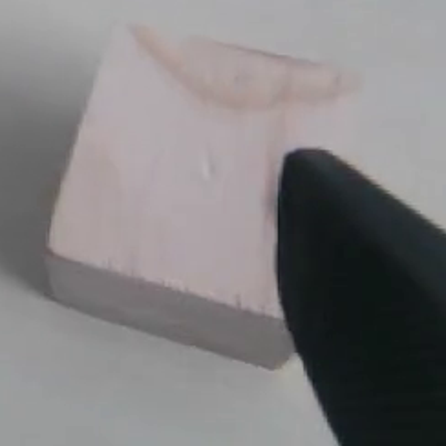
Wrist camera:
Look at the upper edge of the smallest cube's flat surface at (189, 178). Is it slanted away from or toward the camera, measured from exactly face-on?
Away from the camera.
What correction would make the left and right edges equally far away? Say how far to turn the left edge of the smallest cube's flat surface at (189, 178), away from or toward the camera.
Turn it 3° away from the camera.
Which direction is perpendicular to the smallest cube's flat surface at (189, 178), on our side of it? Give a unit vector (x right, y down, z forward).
(0.08, -0.29, -0.95)
